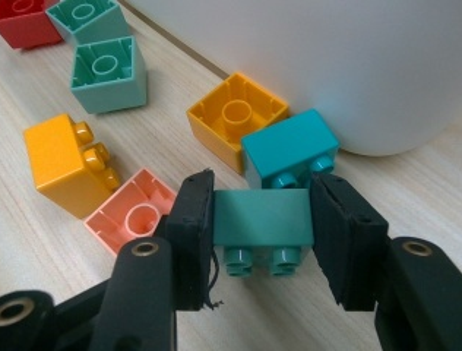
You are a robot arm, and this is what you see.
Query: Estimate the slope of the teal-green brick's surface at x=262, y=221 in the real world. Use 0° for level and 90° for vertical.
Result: 8°
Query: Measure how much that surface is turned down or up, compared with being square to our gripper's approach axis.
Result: up by 40°
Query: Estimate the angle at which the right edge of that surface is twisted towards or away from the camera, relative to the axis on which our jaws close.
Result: 0°
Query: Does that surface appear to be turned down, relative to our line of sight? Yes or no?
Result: no
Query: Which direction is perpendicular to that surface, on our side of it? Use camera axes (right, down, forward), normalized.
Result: [0.00, -0.38, -0.93]
